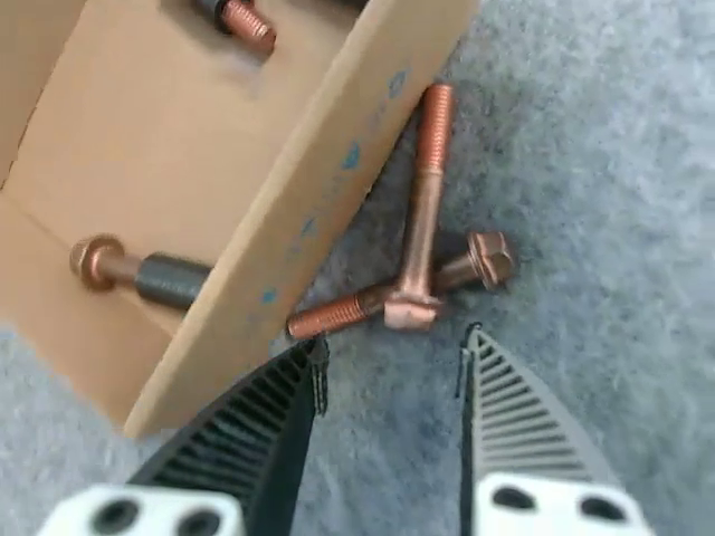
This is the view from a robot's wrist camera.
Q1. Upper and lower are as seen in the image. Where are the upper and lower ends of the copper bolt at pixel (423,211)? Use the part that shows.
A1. (442,84) and (407,330)

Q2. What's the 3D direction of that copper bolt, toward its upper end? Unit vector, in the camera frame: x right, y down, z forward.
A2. x=0.16, y=-0.95, z=0.26

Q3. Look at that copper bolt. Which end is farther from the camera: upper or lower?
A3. the upper end

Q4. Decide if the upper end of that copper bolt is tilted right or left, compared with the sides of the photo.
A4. right

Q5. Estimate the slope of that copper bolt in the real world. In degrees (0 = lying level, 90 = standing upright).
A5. 16 degrees

